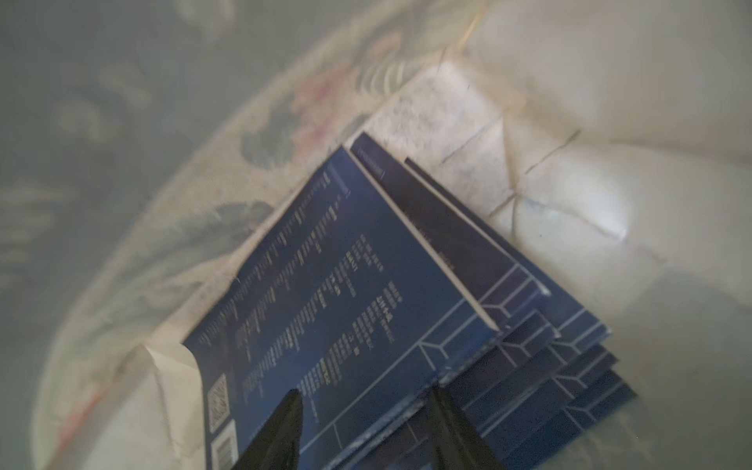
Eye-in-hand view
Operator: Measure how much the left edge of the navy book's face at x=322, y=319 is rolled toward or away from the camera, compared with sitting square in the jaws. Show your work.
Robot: Normal (right, down, forward): (-0.49, -0.28, -0.82)
Line between the fingertips: (1.00, 0.01, 0.03)
Result: Away by 31 deg.
